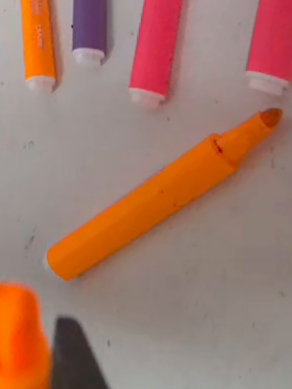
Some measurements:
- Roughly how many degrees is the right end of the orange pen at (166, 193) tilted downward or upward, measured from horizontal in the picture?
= 34 deg up
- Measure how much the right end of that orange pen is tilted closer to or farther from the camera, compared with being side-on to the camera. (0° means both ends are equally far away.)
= 31 deg closer
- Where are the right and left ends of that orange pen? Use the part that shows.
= (282, 113) and (52, 271)
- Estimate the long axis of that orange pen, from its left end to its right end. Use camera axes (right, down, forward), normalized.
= (0.72, -0.47, -0.51)
